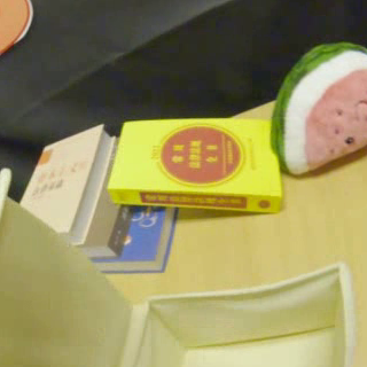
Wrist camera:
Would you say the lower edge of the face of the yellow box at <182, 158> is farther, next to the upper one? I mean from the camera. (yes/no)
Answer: no
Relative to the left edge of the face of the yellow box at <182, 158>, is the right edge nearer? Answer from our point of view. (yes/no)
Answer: yes
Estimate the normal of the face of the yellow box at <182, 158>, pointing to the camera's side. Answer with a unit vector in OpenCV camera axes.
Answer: x=-0.09, y=-0.60, z=-0.79
